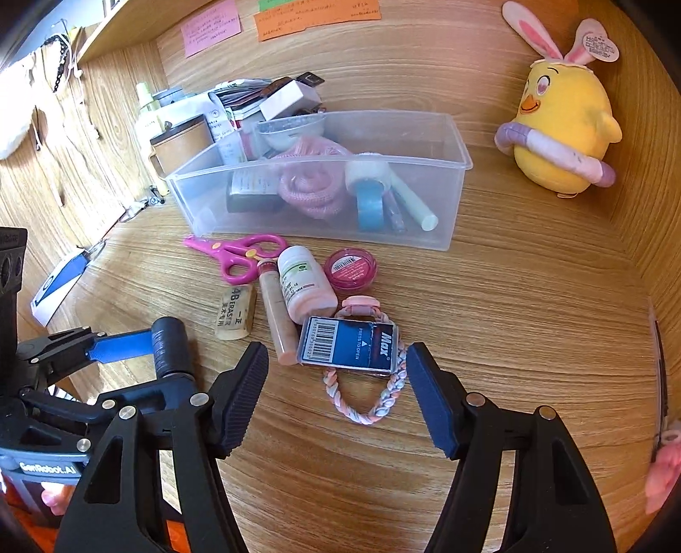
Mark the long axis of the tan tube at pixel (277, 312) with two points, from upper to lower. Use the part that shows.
(264, 259) and (291, 364)

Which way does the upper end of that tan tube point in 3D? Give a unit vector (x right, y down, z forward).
x=-0.35, y=-0.65, z=0.67

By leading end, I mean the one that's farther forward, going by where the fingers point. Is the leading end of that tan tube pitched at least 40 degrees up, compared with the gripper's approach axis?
No

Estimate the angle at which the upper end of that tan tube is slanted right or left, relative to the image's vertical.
15 degrees left

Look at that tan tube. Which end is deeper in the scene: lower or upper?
Upper

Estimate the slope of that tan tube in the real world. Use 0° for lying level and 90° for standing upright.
1 degree

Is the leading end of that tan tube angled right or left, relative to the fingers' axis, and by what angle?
23 degrees left

